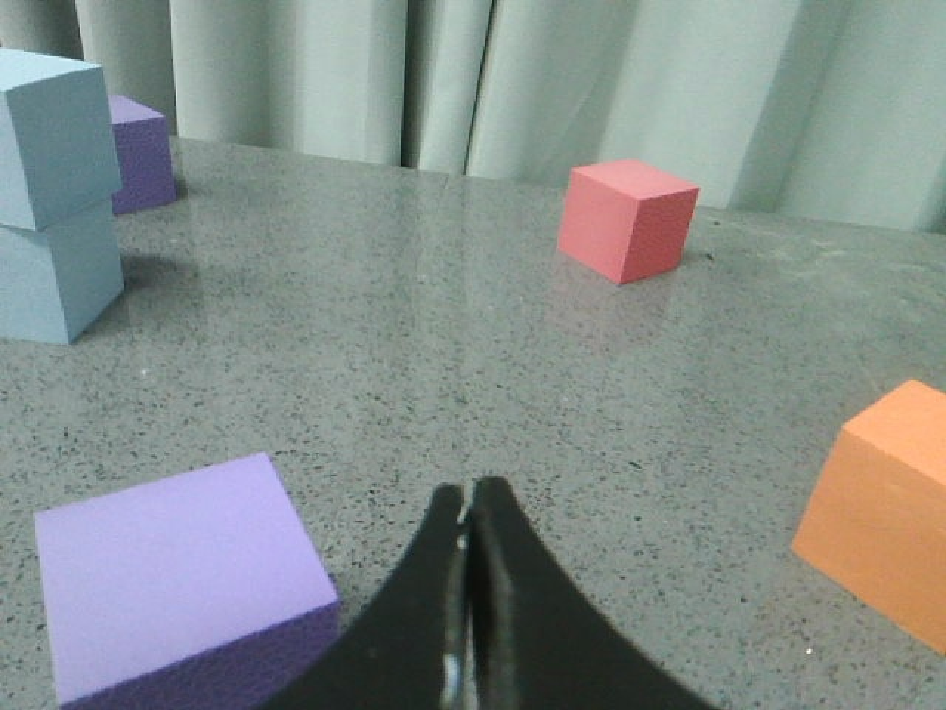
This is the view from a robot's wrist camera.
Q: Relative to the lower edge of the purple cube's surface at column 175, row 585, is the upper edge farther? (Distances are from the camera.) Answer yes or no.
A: yes
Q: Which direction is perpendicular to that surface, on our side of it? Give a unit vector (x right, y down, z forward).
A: (0.11, -0.83, -0.54)
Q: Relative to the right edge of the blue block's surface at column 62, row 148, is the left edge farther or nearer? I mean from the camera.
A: nearer
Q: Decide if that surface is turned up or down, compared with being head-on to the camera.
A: down
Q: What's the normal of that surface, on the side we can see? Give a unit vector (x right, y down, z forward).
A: (0.98, 0.19, -0.08)
